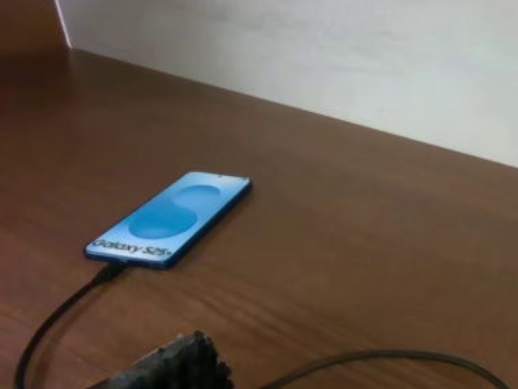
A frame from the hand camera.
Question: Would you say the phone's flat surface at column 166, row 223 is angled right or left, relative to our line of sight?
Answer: Left.

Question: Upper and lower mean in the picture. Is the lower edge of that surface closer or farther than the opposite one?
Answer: Closer.

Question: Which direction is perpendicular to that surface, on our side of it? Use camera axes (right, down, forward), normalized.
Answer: [-0.08, -0.87, -0.48]

